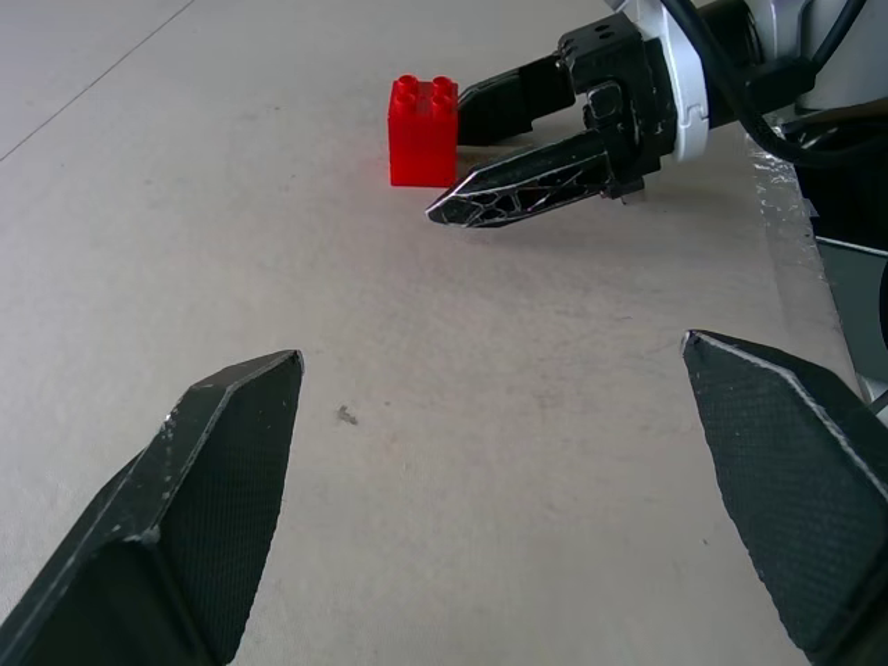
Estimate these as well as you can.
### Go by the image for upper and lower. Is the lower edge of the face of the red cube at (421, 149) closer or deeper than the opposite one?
Deeper.

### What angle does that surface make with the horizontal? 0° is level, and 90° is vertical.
83 degrees.

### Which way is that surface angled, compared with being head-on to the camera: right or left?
Left.

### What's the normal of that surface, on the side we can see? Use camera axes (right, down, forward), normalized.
(-0.17, 0.83, -0.53)

